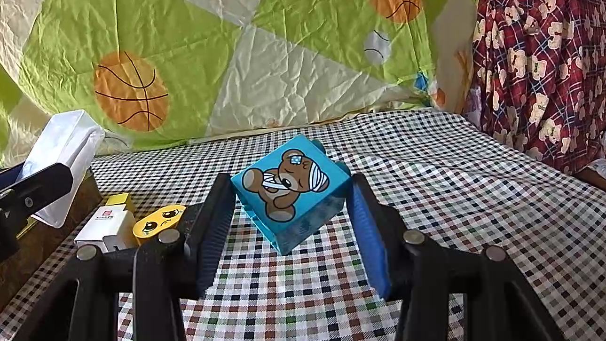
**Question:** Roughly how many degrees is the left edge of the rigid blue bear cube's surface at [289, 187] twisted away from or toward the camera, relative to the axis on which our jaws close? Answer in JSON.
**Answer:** {"direction": "away", "degrees": 4}

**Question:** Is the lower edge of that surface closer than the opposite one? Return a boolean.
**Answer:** True

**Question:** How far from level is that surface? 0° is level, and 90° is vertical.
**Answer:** 33 degrees.

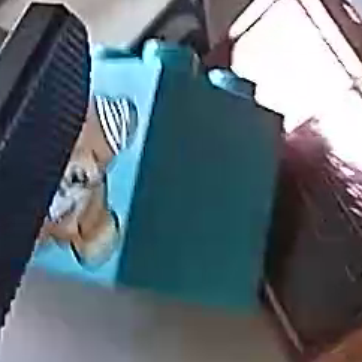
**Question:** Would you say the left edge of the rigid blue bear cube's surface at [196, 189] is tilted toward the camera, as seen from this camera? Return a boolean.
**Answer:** True

